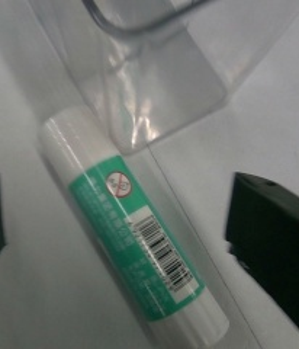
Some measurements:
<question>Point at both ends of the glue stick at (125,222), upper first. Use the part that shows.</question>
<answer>(55,115) and (206,348)</answer>
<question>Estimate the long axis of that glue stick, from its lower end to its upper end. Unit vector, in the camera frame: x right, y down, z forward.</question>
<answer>(-0.56, -0.81, 0.14)</answer>
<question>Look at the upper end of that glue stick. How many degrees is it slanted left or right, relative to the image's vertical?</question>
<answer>Left by 33 deg</answer>
